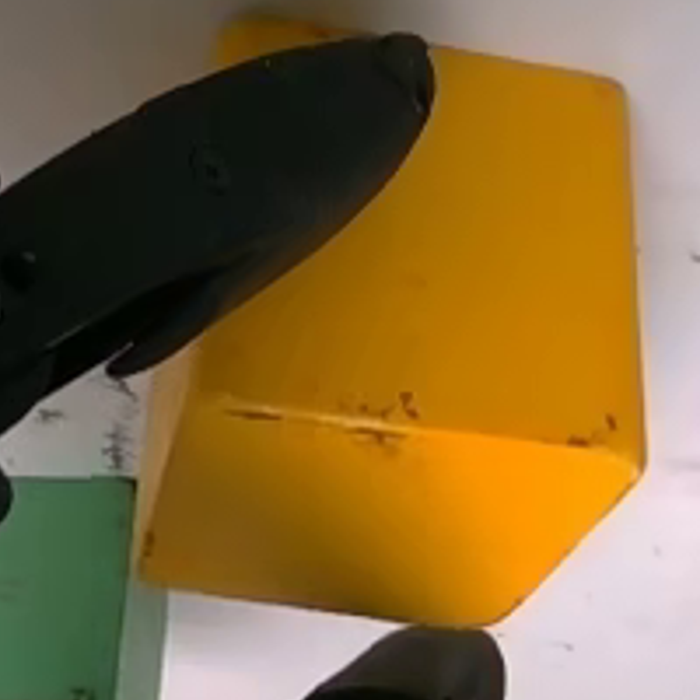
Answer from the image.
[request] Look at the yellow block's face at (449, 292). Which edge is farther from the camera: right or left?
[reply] right
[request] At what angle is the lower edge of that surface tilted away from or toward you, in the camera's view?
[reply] 37 degrees toward
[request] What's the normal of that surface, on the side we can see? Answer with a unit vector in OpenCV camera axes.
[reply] (0.21, -0.56, -0.80)
